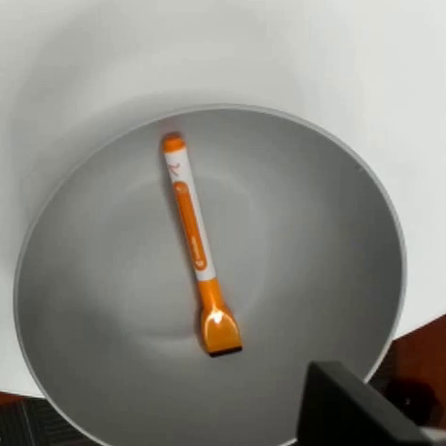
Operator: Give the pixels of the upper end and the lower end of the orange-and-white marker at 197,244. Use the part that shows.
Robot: 168,134 and 226,354
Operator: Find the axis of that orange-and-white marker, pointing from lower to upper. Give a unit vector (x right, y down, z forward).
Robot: x=-0.23, y=-0.91, z=-0.34
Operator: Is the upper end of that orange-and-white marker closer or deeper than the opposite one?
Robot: Closer.
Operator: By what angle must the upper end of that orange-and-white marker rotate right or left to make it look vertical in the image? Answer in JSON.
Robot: {"turn": "right", "degrees": 15}
